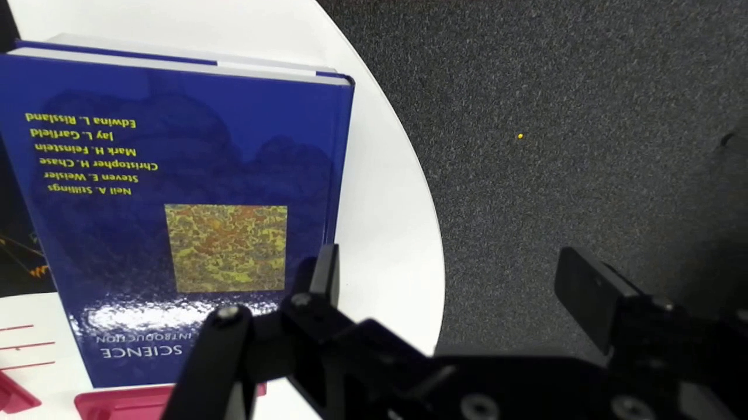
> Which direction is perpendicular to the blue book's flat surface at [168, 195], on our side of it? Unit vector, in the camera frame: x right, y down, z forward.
[0.16, 0.50, -0.85]
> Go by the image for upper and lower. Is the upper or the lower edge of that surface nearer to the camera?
the upper edge
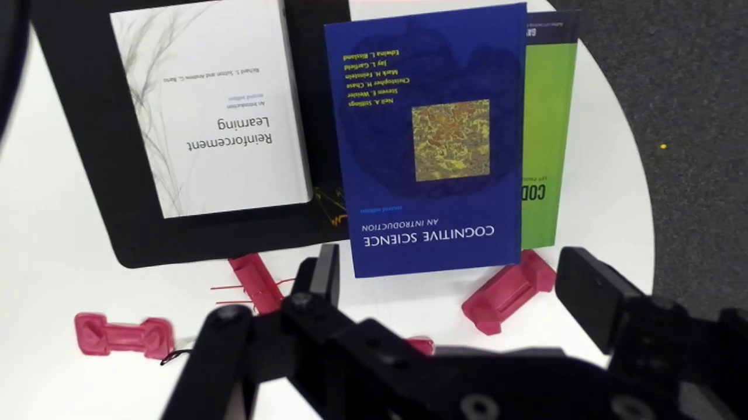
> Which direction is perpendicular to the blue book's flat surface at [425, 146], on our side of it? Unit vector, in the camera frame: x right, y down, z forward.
[0.01, 0.31, -0.95]
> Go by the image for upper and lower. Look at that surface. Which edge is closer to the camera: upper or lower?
the upper edge
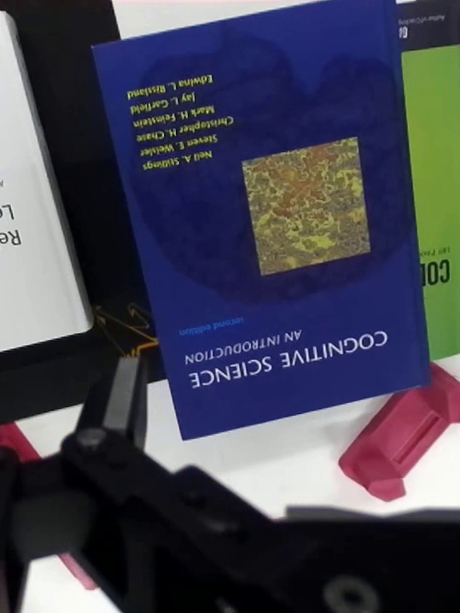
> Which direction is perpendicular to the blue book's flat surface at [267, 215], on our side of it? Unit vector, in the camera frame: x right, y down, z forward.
[0.17, 0.25, -0.95]
